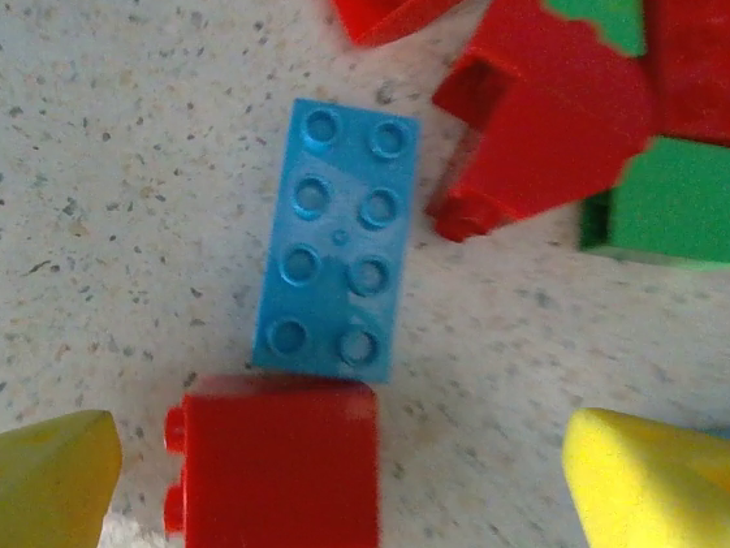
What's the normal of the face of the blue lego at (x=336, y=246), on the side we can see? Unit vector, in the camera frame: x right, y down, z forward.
(0.17, -0.07, -0.98)
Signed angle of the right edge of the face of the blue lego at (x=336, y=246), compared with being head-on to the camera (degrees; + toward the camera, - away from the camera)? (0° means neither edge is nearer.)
-7
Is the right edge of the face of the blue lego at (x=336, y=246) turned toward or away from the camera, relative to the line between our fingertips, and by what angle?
7° away.
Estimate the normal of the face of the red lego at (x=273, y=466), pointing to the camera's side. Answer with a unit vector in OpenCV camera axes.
(0.17, -0.09, -0.98)
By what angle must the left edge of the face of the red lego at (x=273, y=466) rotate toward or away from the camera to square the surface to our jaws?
Turn it 7° away from the camera.
